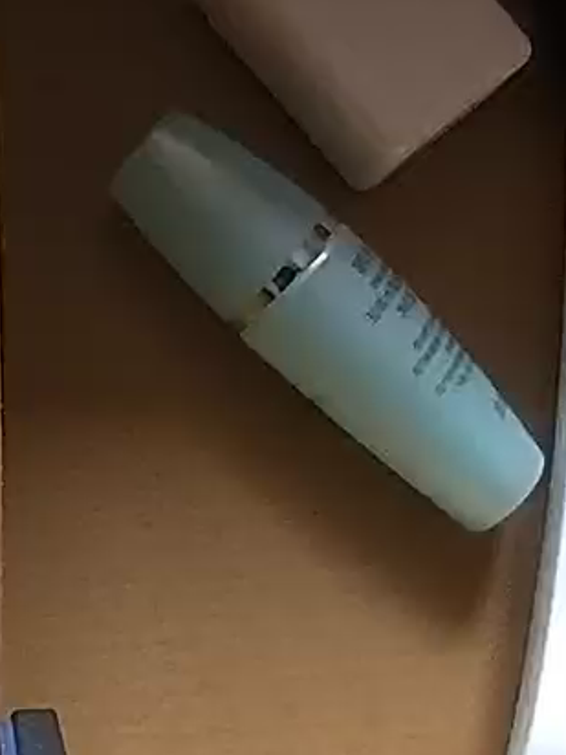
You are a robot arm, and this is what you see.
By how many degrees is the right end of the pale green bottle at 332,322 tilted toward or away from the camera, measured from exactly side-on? 5° away.
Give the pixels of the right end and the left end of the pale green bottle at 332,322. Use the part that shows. 518,509 and 135,146
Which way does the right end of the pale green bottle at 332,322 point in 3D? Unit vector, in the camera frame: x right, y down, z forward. x=0.73, y=0.68, z=0.09
